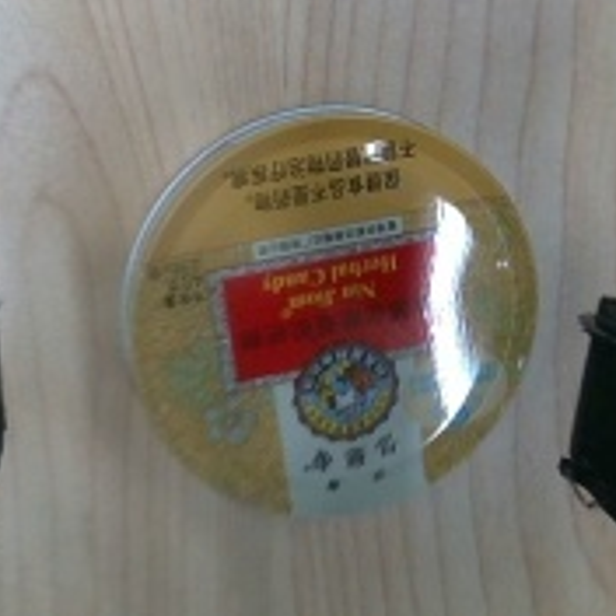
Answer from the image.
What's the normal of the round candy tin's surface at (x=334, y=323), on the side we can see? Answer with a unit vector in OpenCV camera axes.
x=0.23, y=0.29, z=-0.93
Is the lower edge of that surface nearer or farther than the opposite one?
Farther.
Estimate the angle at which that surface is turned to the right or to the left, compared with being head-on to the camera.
16 degrees right.
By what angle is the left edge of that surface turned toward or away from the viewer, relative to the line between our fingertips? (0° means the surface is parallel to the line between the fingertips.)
6 degrees toward.
